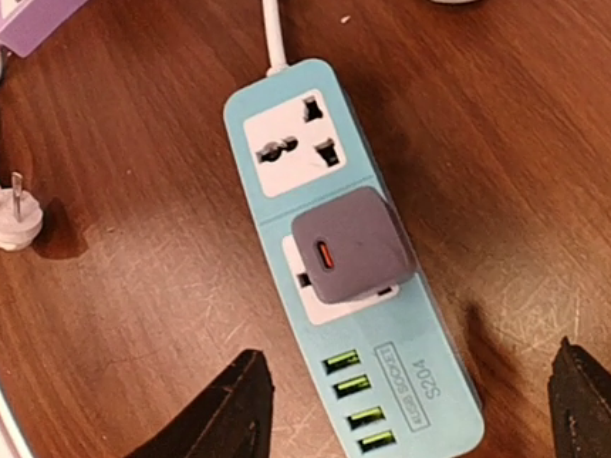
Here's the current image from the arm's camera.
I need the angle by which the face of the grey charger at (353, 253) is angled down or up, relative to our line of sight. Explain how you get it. Normal (right, down, forward): [-0.29, -0.11, -0.95]
Result: 4° up
